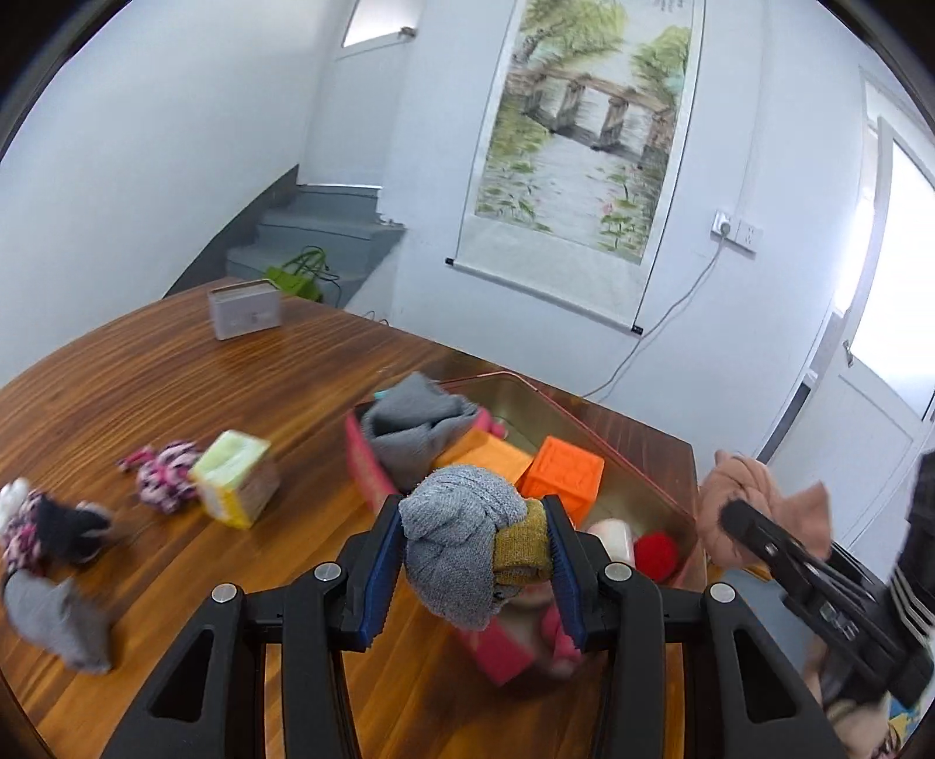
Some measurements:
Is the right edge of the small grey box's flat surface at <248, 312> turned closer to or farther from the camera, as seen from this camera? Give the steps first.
Normal (right, down, forward): (0.71, 0.41, -0.58)
Result: Farther from the camera.
